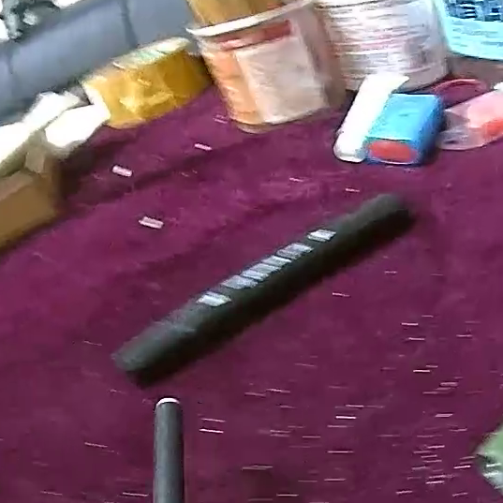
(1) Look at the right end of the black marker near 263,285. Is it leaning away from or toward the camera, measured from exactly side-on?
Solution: Away
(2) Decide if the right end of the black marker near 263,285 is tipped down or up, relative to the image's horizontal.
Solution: Up
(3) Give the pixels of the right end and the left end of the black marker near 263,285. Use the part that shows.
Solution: 405,204 and 123,374
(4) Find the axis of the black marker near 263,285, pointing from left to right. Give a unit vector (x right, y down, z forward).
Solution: x=0.82, y=-0.50, z=0.28
